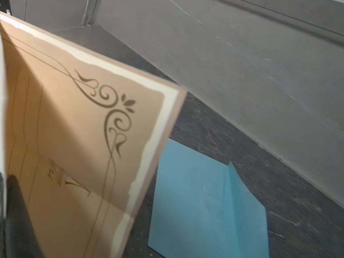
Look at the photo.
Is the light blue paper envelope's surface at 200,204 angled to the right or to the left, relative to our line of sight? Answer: right
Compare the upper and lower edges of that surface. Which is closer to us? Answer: lower
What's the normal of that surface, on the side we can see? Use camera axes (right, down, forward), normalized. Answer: (0.41, -0.66, -0.63)
